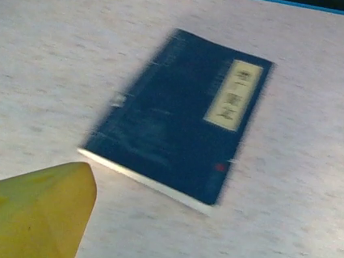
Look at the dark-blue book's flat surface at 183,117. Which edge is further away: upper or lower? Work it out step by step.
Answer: Normal (right, down, forward): (0.03, -0.50, -0.86)
Result: Upper
